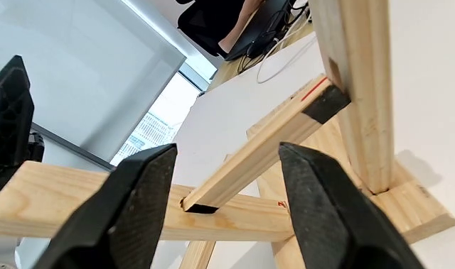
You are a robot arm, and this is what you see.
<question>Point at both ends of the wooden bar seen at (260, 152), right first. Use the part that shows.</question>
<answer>(335, 86) and (189, 215)</answer>
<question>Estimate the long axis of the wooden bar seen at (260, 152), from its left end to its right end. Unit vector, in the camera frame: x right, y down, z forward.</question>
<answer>x=0.63, y=-0.65, z=-0.41</answer>
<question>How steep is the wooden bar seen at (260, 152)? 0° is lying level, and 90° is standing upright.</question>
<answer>7 deg.</answer>
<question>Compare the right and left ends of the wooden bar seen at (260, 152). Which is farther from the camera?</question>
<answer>Left.</answer>
